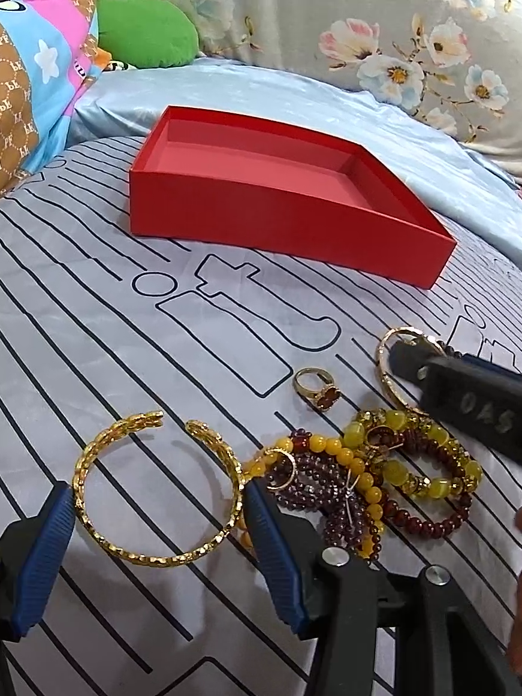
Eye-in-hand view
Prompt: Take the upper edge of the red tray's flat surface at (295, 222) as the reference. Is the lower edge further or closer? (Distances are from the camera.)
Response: further

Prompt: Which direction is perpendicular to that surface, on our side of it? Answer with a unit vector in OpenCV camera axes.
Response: x=0.05, y=0.76, z=-0.65

